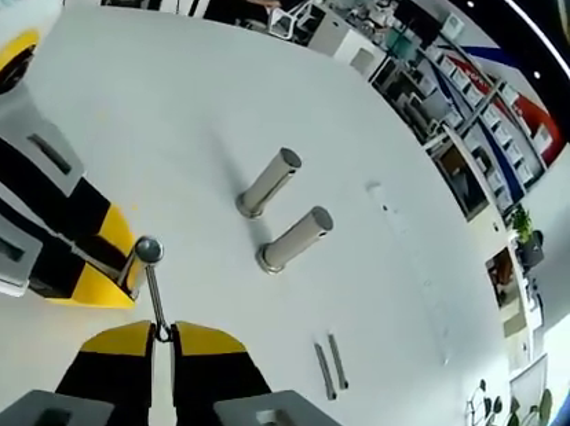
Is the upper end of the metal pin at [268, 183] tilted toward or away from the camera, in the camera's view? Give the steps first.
Ends: upper [295, 153]; lower [241, 213]
Axis, lower to upper (right, down, forward): x=0.60, y=-0.53, z=-0.61
Result: Toward.
